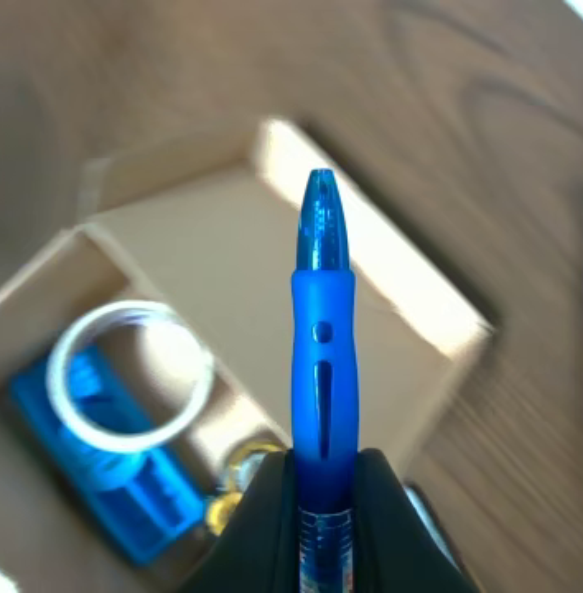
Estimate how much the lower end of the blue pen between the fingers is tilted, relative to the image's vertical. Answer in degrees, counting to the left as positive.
-1
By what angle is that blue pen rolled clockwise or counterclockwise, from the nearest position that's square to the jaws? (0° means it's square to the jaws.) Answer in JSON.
{"direction": "CCW", "degrees": 1}
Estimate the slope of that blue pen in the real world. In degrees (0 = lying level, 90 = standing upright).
4 degrees
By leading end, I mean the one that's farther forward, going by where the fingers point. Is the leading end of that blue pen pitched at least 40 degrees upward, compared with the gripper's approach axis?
Yes
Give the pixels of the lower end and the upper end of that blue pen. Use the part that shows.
(327,592) and (321,170)
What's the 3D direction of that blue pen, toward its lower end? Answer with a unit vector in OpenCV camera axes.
(0.01, 1.00, -0.05)
